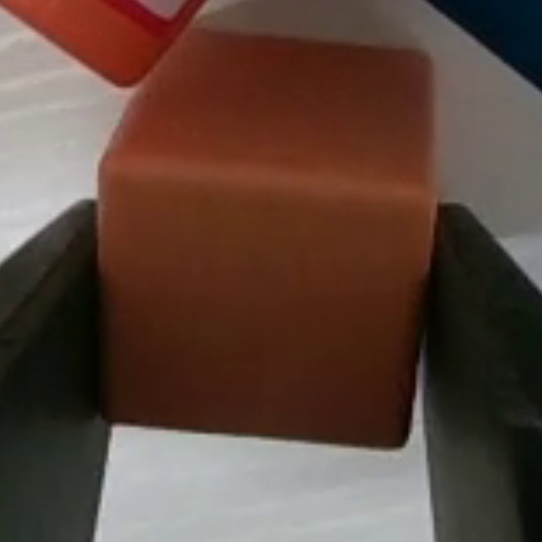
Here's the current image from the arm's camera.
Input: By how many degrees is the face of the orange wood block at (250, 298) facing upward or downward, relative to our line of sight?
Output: 36 degrees downward
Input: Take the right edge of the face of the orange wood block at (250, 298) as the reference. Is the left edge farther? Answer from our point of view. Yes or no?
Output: Yes
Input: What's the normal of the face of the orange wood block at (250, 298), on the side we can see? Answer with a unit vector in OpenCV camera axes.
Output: [-0.14, 0.56, -0.82]
